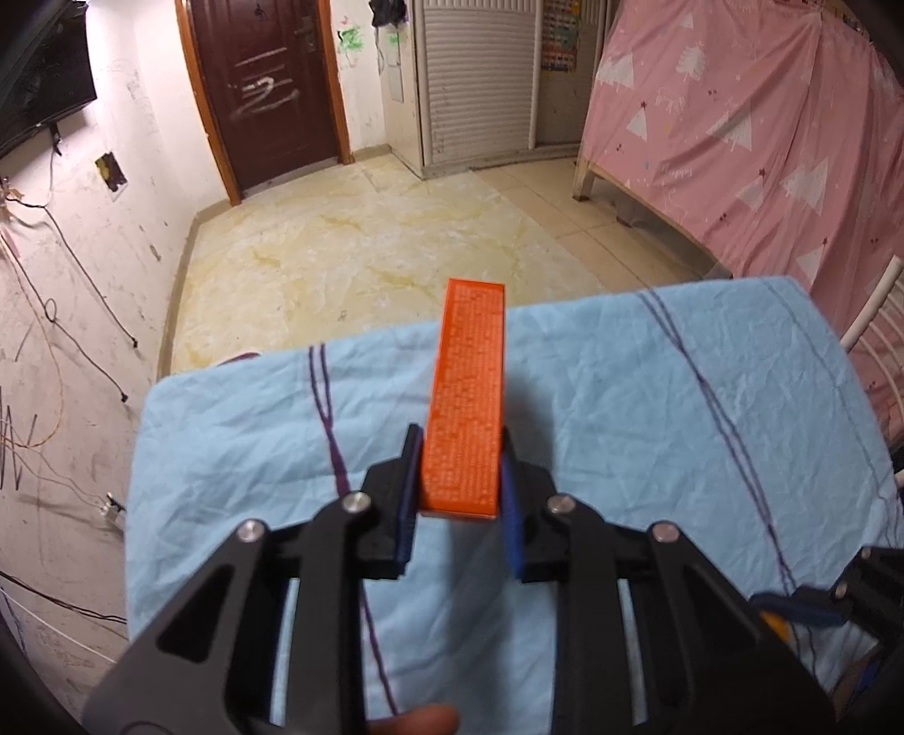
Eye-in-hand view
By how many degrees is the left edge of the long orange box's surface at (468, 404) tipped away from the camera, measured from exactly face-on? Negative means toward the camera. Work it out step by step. Normal (right, down, forward): [0.01, -0.49, -0.87]
Result: -3
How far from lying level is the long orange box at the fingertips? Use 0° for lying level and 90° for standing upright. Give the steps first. Ends: lower (455, 517); upper (476, 280)
Axis, upper to lower (right, down, forward): [-0.10, 0.87, -0.49]
Up: [-0.01, -0.57, -0.82]
Result: 5°
